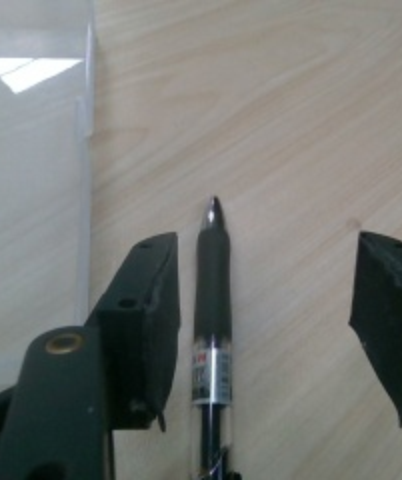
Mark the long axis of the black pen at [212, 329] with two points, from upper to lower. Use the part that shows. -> [214, 196] and [211, 478]
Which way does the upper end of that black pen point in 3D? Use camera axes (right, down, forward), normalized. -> x=0.03, y=-0.86, z=0.50
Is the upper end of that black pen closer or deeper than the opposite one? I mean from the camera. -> deeper
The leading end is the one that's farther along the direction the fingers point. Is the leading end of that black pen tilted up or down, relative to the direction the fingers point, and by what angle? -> 42° up
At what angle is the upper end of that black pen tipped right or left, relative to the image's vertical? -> 1° right
